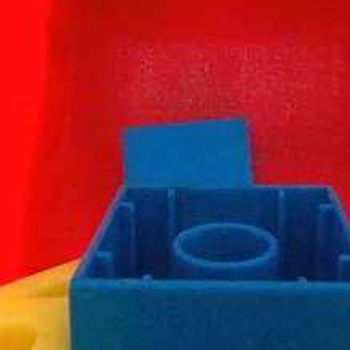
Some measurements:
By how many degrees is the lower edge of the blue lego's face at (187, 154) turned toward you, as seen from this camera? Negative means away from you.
7

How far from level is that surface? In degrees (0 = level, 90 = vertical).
1°

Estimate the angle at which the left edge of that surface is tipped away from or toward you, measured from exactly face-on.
Away by 6°

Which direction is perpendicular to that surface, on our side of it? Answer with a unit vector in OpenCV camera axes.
x=-0.12, y=-0.09, z=-0.99

